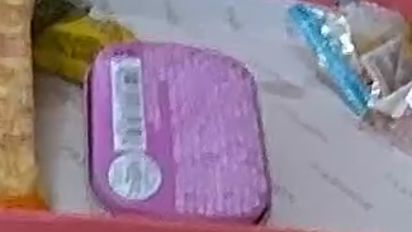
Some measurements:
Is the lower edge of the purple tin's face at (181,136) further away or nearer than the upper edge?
nearer
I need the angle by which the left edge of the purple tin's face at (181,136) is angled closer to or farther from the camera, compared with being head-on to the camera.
16° closer
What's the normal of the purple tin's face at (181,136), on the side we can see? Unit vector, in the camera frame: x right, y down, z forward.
(0.24, -0.61, -0.75)
